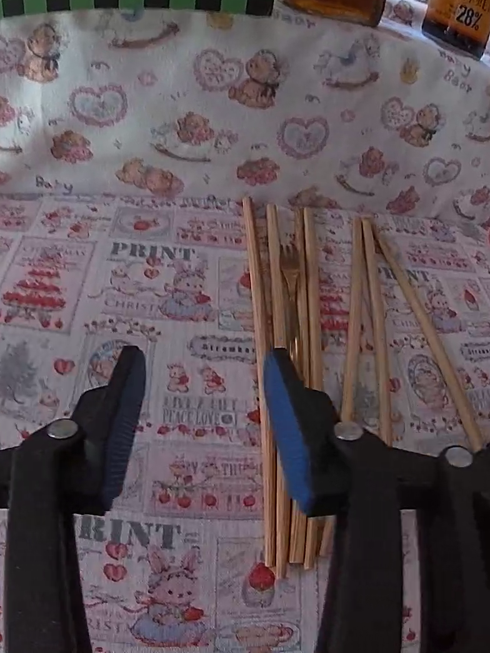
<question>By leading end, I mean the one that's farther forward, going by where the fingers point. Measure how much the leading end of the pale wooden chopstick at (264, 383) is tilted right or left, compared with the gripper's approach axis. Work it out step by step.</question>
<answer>Ends: upper (248, 196); lower (269, 567)
Axis, lower to upper (right, down, forward): [-0.04, -0.84, 0.55]
Fingers: [-0.12, -0.43, 0.89]
Result: right by 2°</answer>
